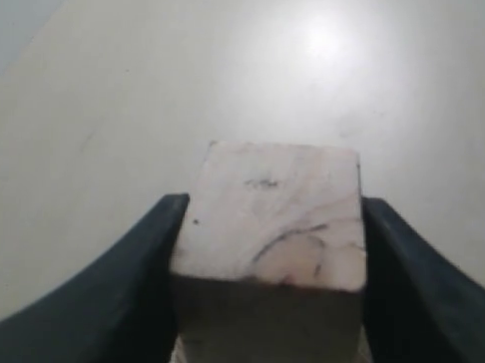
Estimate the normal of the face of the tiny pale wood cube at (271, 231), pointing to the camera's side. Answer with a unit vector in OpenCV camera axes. (-0.09, -0.68, -0.73)
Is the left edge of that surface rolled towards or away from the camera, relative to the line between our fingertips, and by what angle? Away by 3°
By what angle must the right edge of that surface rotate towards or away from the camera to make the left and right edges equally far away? Turn it away from the camera by 3°
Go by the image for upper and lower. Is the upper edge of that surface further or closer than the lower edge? Further
